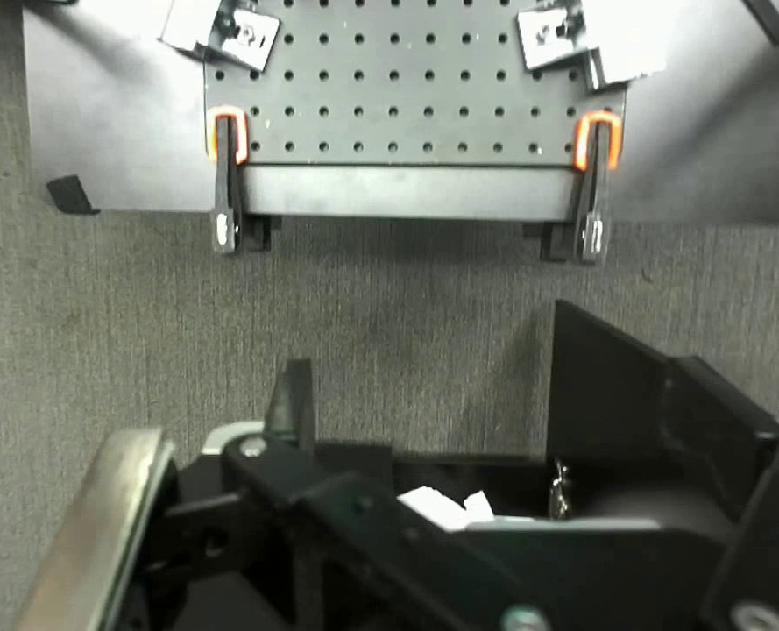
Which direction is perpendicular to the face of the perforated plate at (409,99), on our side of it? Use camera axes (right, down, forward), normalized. [-0.03, 0.16, -0.99]
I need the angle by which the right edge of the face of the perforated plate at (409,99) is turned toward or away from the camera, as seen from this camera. 0°
